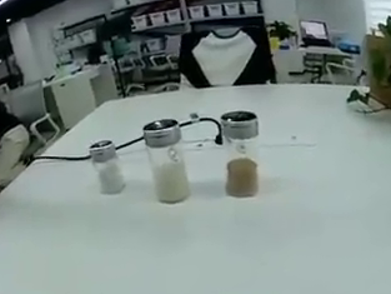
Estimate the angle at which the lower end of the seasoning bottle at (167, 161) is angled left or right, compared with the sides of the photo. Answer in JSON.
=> {"direction": "right", "degrees": 11}
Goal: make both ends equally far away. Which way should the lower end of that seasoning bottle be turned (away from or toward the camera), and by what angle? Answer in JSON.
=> {"turn": "toward", "degrees": 26}
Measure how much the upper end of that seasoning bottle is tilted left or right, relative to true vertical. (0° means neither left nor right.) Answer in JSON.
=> {"direction": "none", "degrees": 0}
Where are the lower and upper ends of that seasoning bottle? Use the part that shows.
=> (175, 202) and (159, 120)
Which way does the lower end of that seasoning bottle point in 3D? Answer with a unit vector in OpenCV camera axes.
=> (0.12, 0.91, 0.39)
